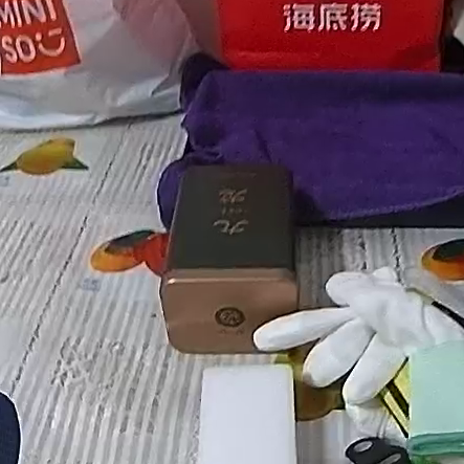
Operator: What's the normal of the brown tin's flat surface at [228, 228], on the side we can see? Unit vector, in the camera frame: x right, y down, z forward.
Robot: [-0.06, -0.77, -0.64]
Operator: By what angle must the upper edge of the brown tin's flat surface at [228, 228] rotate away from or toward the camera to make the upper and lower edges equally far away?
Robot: Turn it 51° toward the camera.
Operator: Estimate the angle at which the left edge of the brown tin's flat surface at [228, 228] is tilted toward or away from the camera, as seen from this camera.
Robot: 6° away from the camera.
